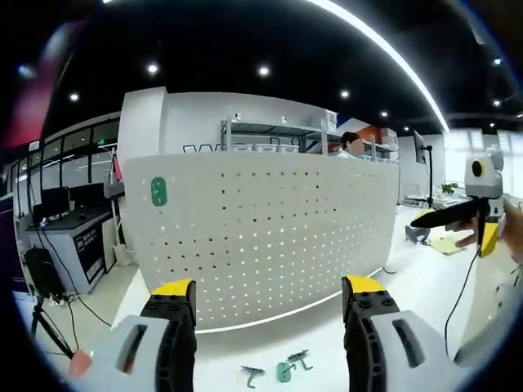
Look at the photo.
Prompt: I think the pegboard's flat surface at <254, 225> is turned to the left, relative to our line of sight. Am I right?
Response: No.

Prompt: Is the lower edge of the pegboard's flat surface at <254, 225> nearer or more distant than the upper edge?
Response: More distant.

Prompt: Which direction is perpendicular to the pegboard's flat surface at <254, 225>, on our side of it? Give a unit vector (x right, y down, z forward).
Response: (0.33, 0.11, -0.94)

